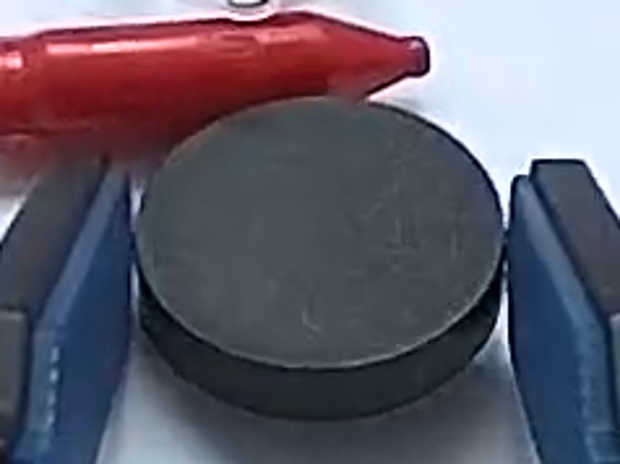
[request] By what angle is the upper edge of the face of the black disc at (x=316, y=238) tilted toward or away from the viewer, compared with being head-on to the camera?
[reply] 26 deg away from the viewer
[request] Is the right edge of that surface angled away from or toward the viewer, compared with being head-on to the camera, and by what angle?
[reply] 0 deg
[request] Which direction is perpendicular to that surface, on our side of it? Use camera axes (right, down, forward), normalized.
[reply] [0.00, -0.44, -0.90]
